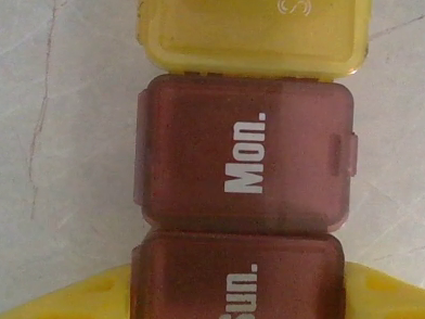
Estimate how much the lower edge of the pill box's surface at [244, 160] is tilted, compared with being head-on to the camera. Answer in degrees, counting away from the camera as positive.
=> 7
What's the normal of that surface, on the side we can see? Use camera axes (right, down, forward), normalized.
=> x=0.06, y=0.11, z=-0.99
